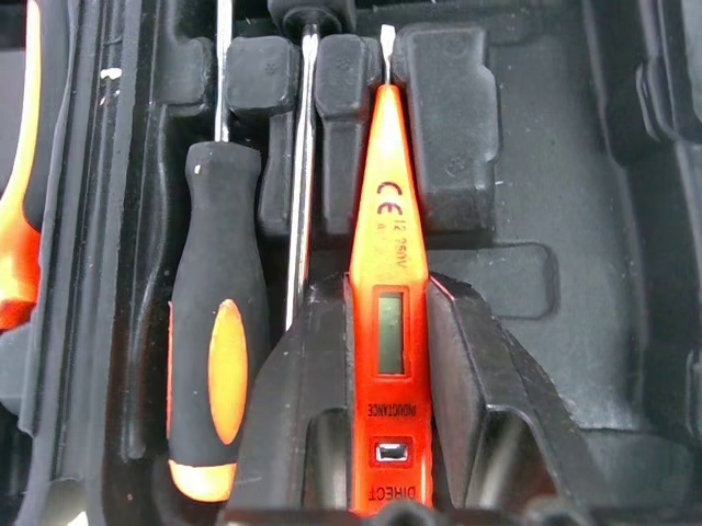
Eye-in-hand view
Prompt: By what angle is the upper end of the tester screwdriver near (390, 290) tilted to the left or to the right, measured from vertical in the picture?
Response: to the left by 2 degrees

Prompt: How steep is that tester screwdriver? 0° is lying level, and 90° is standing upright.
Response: 2 degrees

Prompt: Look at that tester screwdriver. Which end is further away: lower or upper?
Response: the upper end

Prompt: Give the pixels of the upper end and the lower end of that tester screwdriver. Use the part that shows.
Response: (383, 80) and (396, 513)

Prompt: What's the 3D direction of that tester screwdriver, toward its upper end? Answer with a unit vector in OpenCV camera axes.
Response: [-0.01, -0.98, 0.19]

